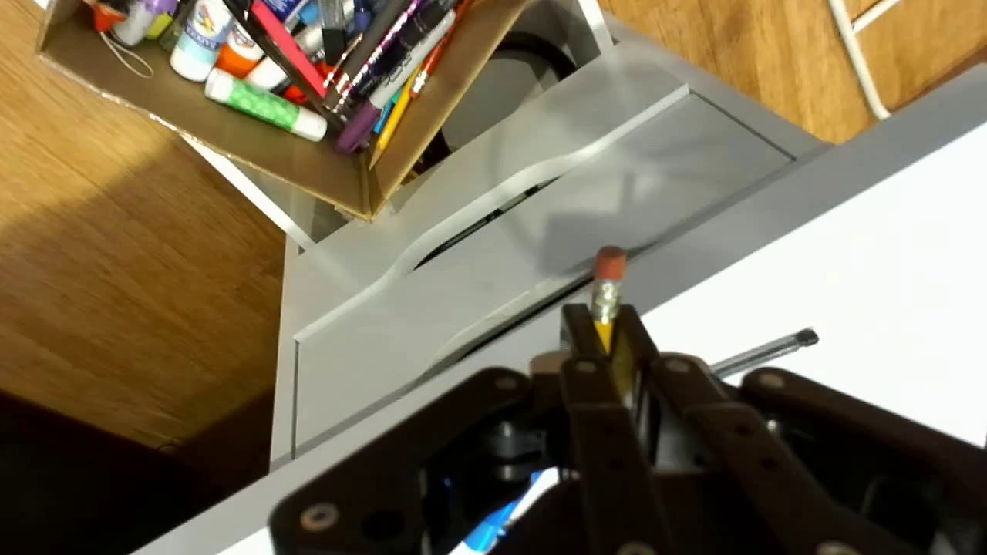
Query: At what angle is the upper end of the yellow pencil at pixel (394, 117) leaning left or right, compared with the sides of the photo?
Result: 25 degrees right
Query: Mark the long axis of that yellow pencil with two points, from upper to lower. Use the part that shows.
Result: (418, 66) and (371, 167)
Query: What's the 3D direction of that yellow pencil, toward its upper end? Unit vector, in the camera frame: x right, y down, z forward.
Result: (0.48, -0.83, -0.27)
